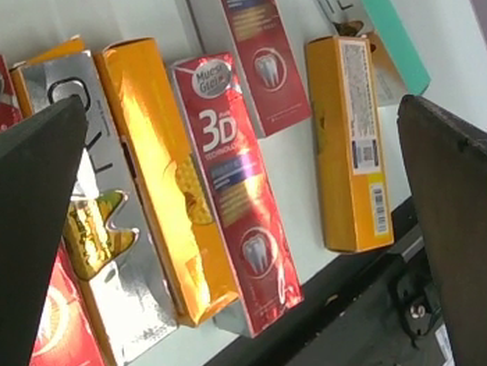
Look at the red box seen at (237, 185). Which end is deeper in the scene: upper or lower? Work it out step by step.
Ends: upper (198, 57); lower (281, 327)
Axis, lower to upper (right, down, forward): [-0.29, -0.94, -0.19]
Result: Lower
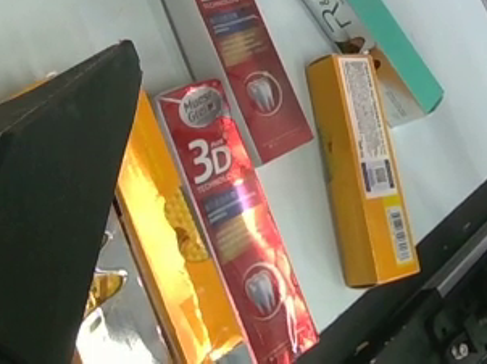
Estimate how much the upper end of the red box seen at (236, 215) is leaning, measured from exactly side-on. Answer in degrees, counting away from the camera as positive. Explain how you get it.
Ends: upper (186, 84); lower (291, 361)
Axis, lower to upper (right, down, forward): [-0.38, -0.92, -0.05]
Result: -6
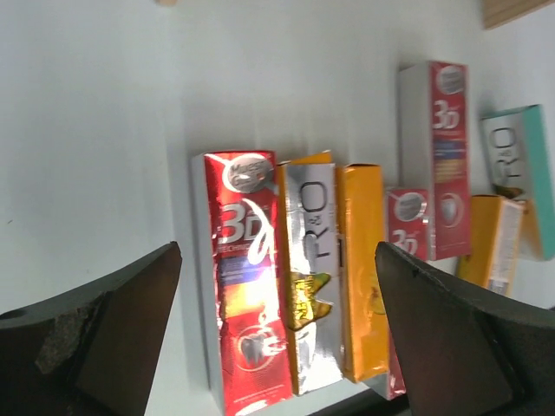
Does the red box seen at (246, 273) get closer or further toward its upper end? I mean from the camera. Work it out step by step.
Ends: upper (239, 150); lower (255, 412)
Axis, lower to upper (right, down, forward): [-0.05, -1.00, -0.07]
Result: Closer
